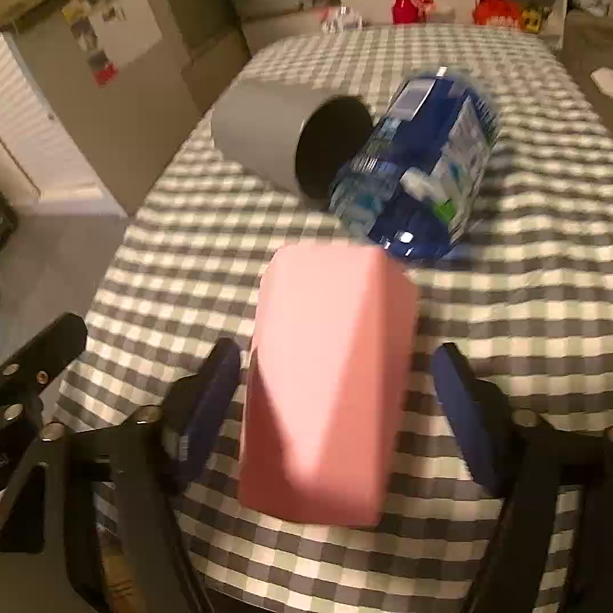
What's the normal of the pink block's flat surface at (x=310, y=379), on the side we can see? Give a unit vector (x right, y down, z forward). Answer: x=-0.28, y=-0.33, z=-0.90
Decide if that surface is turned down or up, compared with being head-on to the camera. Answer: Up.
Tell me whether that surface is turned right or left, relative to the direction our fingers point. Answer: Left.
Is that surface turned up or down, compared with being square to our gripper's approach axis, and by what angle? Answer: 43 deg up.
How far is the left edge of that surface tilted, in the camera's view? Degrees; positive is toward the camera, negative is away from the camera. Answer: -16
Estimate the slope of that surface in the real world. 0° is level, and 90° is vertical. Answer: 8 deg.
